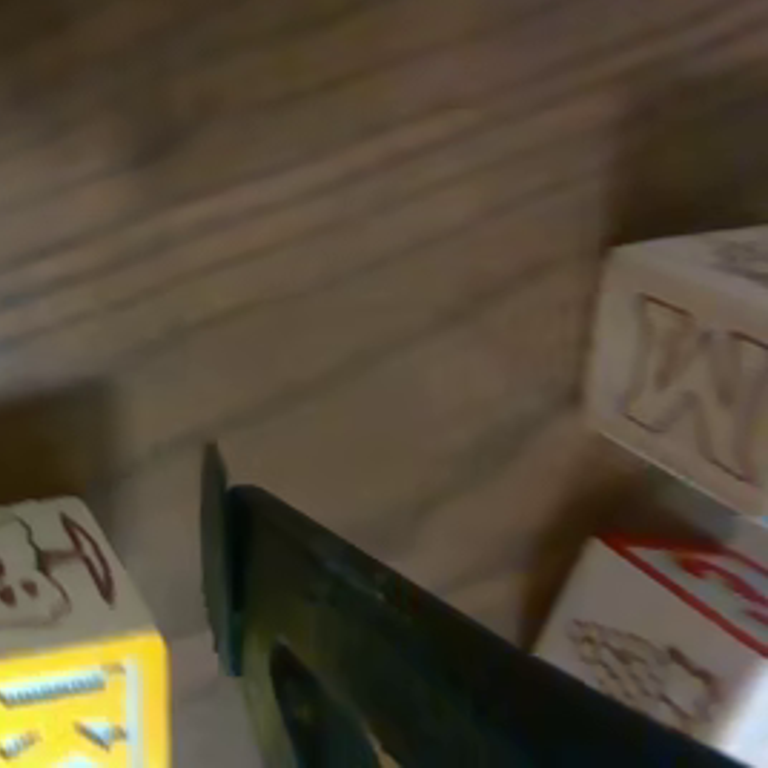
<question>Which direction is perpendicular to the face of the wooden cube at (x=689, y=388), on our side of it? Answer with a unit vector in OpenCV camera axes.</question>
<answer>[-0.83, 0.16, -0.53]</answer>
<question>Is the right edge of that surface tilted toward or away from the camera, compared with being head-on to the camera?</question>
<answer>Toward the camera</answer>
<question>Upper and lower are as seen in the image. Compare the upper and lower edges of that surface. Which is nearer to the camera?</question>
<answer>The upper edge</answer>
